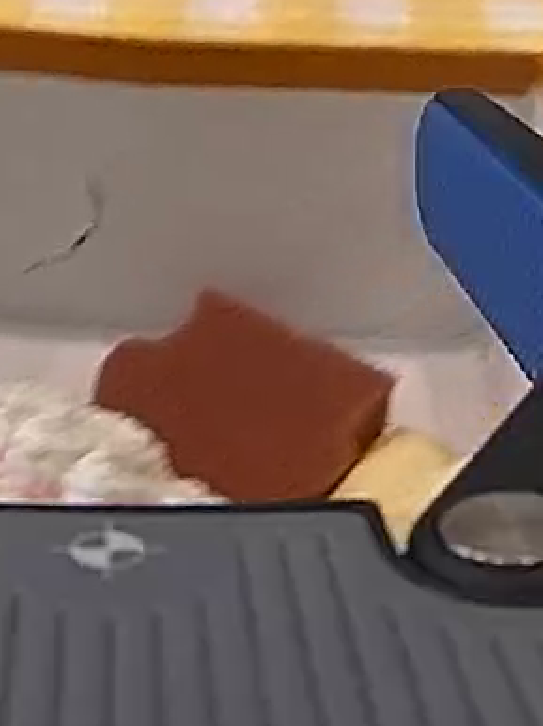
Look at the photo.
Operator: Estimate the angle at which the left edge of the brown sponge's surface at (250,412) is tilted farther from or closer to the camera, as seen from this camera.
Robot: 6 deg closer
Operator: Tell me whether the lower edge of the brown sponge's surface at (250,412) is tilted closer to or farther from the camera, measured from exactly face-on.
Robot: closer
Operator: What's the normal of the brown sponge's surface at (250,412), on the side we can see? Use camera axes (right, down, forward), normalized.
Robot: (0.09, -0.68, -0.72)
